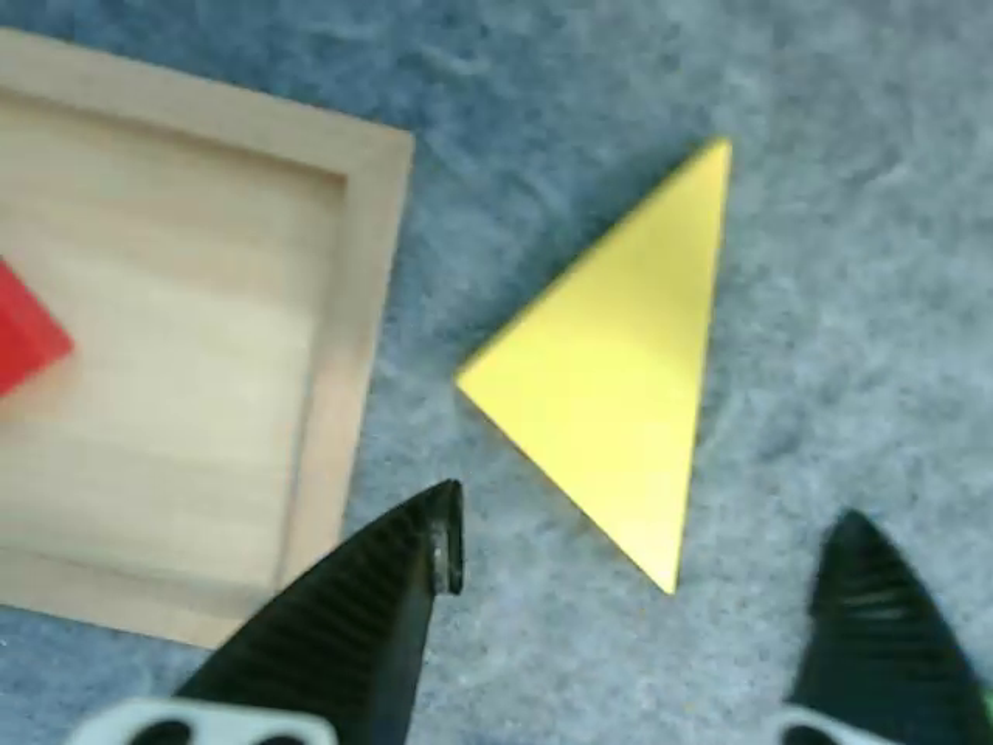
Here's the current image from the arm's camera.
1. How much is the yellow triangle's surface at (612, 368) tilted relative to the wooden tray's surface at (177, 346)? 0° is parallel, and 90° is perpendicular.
1 degree.
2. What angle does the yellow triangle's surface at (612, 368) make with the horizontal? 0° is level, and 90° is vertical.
1 degree.
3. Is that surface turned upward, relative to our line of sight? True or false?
False.
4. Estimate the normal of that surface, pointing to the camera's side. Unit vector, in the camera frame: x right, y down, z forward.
(-0.03, 0.31, -0.95)
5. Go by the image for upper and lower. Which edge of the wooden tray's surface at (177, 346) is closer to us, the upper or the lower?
Upper.
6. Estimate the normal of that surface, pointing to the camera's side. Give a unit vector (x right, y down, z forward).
(-0.02, 0.32, -0.95)
